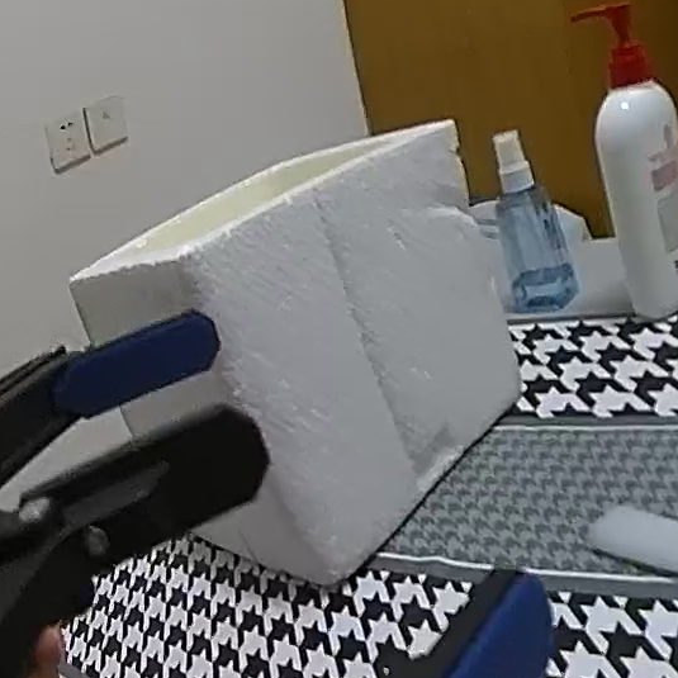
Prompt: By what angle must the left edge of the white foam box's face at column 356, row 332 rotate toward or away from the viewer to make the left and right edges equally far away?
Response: turn it away from the viewer by 39°

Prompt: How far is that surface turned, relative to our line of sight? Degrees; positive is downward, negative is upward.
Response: 1

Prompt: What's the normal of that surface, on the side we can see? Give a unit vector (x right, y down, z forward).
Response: (0.62, 0.01, -0.79)

